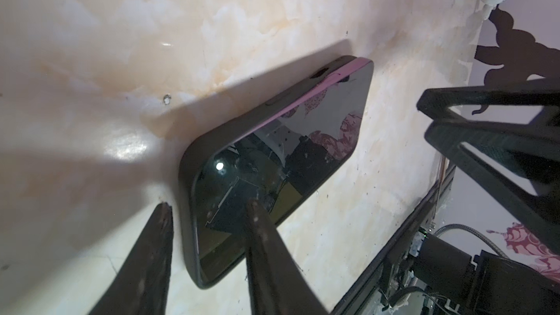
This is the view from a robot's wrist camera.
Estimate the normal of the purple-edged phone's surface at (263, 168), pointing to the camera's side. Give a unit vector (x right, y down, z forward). (0.76, 0.41, -0.50)
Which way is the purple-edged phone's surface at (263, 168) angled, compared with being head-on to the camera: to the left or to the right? to the right
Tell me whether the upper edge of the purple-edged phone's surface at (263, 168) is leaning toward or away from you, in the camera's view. toward me
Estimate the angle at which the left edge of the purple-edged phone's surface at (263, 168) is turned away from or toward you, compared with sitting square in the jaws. 36° toward me
